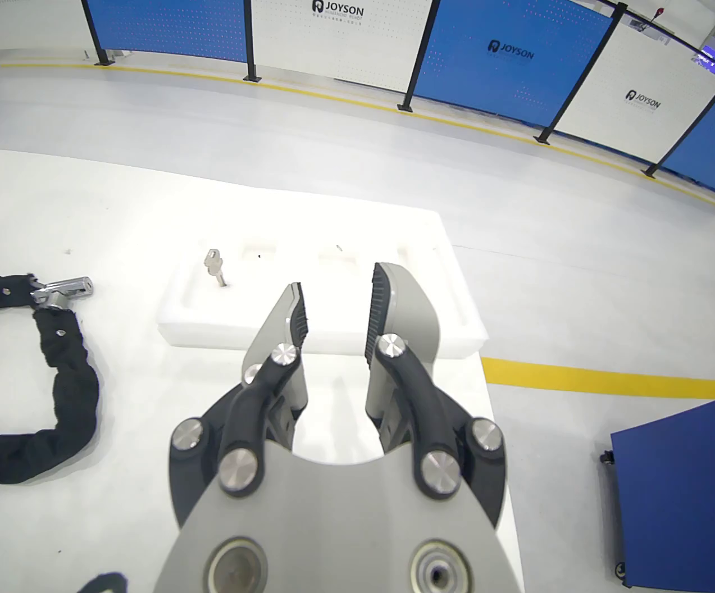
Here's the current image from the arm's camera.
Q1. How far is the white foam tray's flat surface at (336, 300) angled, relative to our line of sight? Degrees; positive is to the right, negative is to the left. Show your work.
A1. Normal (right, down, forward): [0.15, -0.60, -0.79]
Result: 6

